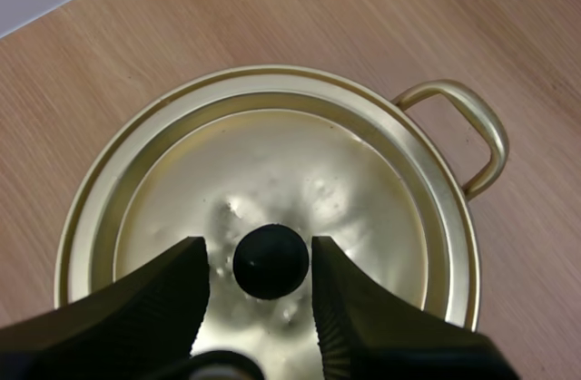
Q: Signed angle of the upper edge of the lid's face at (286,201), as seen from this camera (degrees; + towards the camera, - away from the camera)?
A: -8
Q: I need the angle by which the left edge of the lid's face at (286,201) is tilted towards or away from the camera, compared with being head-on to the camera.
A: 2° away
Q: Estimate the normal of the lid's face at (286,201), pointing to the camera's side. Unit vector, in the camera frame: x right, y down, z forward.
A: x=-0.03, y=-0.17, z=-0.99
